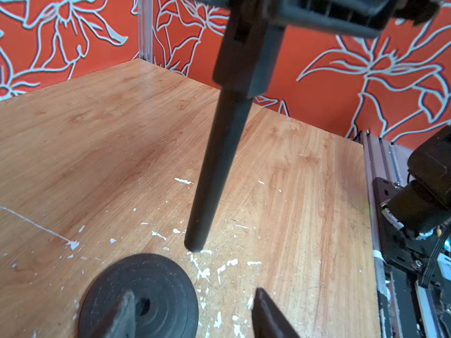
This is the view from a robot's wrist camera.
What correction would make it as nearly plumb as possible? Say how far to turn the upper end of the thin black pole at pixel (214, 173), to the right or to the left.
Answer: Turn it 1 degree to the left.
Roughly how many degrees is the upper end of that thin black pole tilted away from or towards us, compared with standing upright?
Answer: 9 degrees away from us.
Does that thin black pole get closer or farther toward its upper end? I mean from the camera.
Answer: Closer.
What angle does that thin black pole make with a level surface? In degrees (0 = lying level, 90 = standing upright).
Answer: 81 degrees.
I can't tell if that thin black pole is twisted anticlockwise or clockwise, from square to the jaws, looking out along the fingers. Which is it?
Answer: Clockwise.
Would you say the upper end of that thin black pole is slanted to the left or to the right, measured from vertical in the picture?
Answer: To the right.
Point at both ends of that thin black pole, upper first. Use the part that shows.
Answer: (238, 92) and (192, 251)
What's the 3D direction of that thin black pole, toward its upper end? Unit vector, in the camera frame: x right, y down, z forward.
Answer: x=0.27, y=-0.82, z=-0.50
